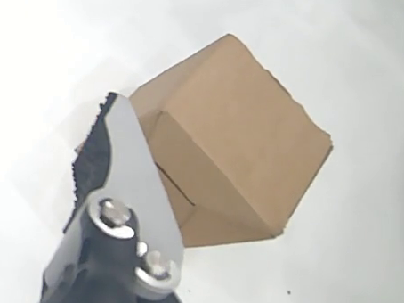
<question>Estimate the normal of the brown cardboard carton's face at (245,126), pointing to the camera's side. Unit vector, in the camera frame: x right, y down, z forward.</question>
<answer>x=0.67, y=-0.24, z=-0.70</answer>
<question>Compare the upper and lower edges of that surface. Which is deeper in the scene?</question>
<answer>the upper edge</answer>
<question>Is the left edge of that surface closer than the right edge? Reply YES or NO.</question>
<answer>YES</answer>
